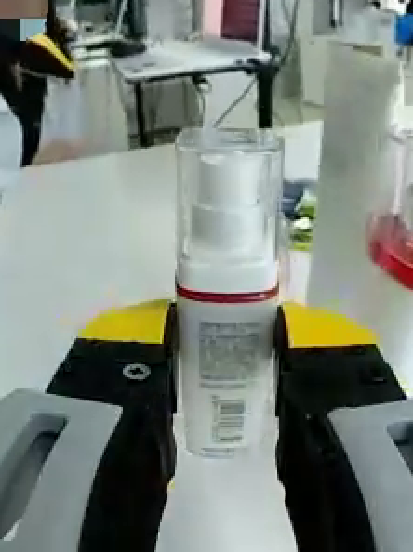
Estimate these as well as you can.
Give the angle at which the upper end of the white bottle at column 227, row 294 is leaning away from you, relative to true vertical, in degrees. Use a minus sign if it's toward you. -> 8
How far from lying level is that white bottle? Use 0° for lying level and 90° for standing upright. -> 82°.
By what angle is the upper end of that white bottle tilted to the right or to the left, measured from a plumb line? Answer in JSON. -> {"direction": "right", "degrees": 3}
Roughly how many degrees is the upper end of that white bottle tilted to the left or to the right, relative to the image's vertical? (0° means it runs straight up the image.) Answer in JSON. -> {"direction": "right", "degrees": 1}
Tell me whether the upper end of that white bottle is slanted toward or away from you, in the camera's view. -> Toward.
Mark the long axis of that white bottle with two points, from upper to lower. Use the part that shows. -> column 229, row 129 and column 225, row 456
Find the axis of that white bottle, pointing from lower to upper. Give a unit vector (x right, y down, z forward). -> [-0.01, -0.87, -0.50]
